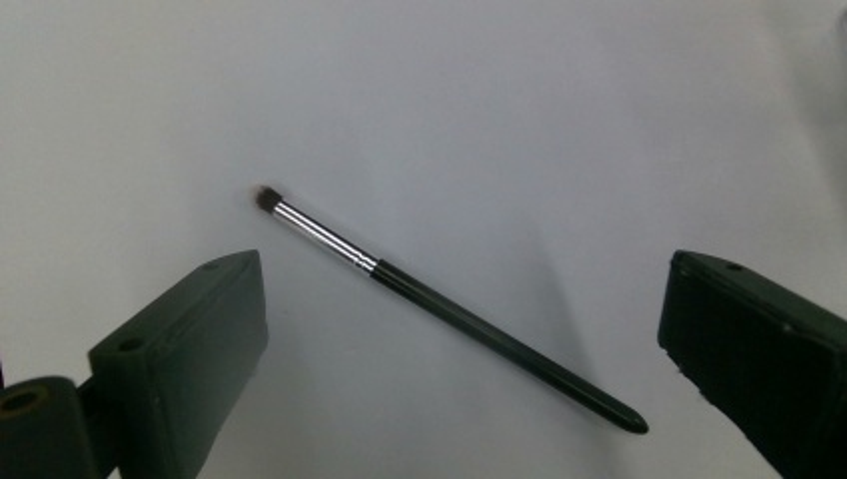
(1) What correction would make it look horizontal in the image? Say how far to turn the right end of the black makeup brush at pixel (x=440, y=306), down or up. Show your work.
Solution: Ends: right (x=647, y=431); left (x=255, y=195)
Result: Turn it up by 31 deg
